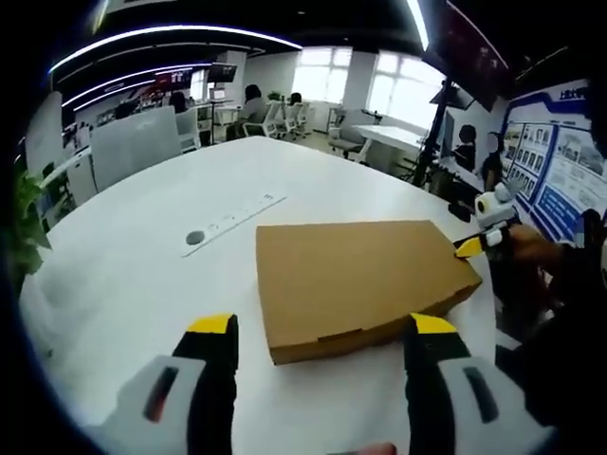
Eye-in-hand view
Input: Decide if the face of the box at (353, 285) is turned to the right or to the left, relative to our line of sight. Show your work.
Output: Normal (right, down, forward): [0.09, -0.79, -0.61]
Result: Right
